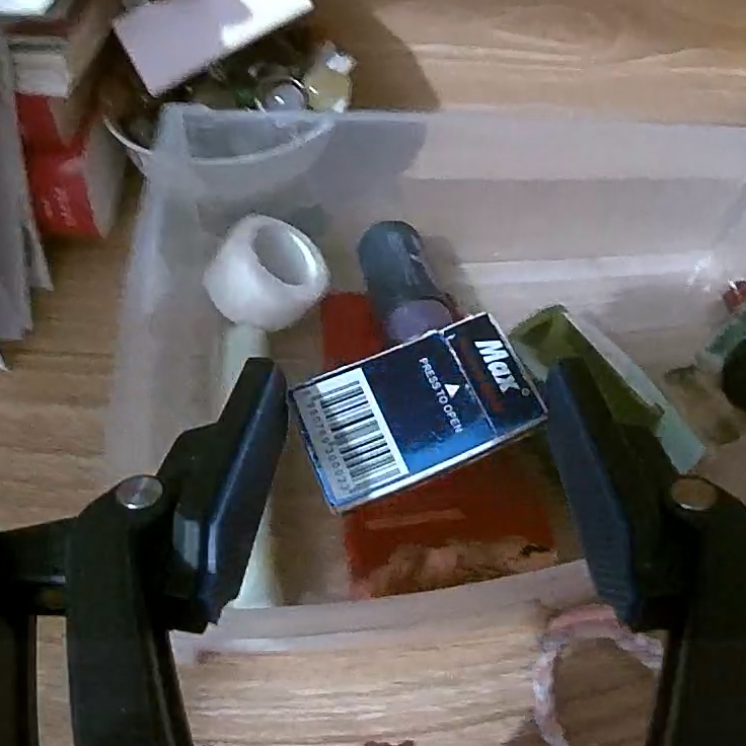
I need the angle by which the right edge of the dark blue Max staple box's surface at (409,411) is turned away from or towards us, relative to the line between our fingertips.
1° away

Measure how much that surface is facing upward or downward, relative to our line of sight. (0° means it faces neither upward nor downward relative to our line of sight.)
16° up

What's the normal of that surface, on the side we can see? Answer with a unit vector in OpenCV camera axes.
x=-0.04, y=-0.33, z=-0.94

